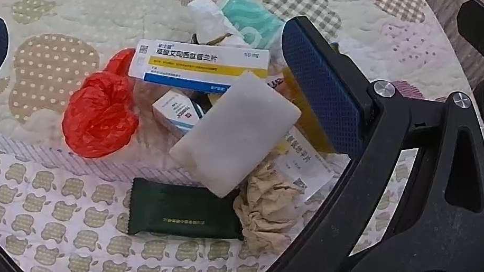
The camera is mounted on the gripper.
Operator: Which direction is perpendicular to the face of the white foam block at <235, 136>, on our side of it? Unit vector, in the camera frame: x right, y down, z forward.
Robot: (0.03, 0.06, -1.00)
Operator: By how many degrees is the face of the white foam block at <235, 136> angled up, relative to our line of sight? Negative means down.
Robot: -3
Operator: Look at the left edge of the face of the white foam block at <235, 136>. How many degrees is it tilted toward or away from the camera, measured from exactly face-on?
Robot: 0 degrees
